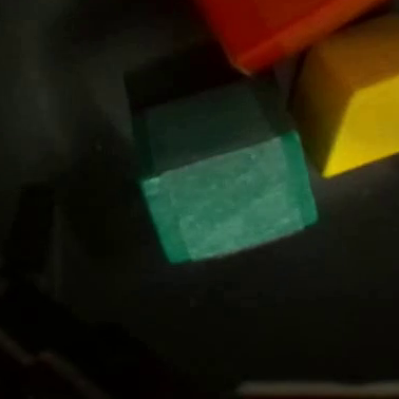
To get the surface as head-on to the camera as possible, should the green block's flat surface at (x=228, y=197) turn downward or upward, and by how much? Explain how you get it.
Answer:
Normal (right, down, forward): (0.13, 0.50, -0.86)
Result: turn it up by 30°
